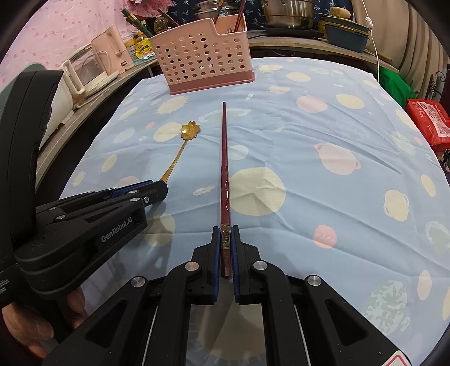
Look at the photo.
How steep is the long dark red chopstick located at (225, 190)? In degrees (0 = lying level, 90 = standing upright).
2 degrees
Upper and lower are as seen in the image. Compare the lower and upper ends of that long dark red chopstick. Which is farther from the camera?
the upper end
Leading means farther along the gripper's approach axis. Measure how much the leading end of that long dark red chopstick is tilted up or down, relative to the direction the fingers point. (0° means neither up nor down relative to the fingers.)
up by 38 degrees
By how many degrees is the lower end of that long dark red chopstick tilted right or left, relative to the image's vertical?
right by 1 degree
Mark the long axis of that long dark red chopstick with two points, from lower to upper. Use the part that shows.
(226, 278) and (224, 101)
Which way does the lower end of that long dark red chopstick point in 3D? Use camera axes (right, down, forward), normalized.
(0.01, 0.78, -0.63)
